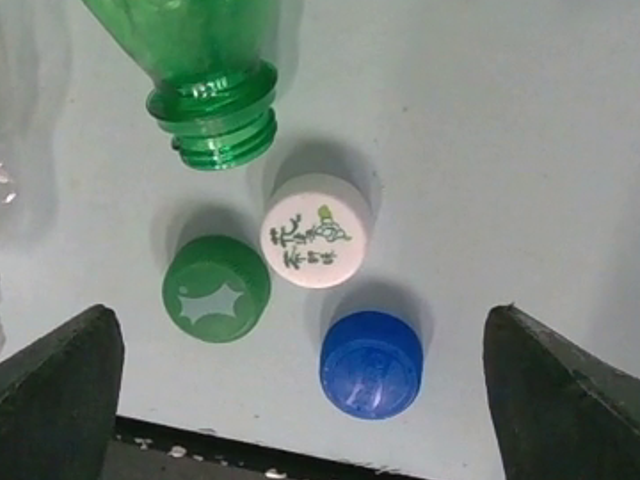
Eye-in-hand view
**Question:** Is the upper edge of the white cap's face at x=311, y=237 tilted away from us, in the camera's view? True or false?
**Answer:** false

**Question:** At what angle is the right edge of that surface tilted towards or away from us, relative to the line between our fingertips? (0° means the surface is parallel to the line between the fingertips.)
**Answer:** 9 degrees towards

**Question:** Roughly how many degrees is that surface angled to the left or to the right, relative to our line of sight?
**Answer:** 9 degrees left

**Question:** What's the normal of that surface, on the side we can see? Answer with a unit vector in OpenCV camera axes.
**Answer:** x=-0.14, y=0.40, z=-0.90

